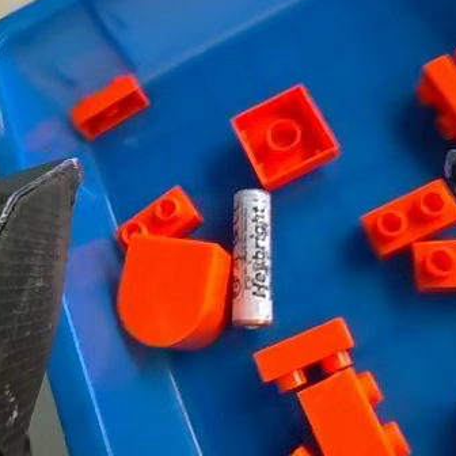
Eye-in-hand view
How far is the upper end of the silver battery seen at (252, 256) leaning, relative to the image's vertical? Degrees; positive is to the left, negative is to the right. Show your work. Ends: upper (254, 189); lower (250, 327)
Result: -2
